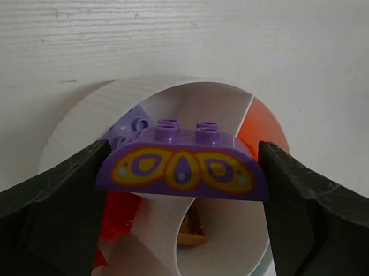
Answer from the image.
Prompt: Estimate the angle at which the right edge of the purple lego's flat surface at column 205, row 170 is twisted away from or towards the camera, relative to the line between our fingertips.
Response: Away by 1 degree

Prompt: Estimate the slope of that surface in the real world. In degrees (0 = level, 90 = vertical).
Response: 36 degrees

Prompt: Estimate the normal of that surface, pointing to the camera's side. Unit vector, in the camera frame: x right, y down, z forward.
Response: [-0.03, 0.01, -1.00]

